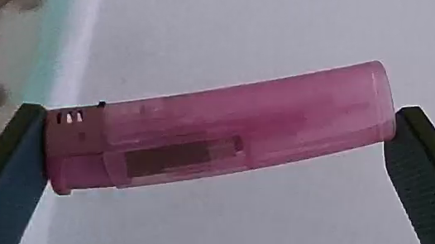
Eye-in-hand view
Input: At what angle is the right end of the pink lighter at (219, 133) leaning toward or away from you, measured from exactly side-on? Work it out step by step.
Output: Ends: right (391, 96); left (44, 157)
Axis, left to right (right, down, forward): (0.98, -0.17, 0.08)
Result: 5° away
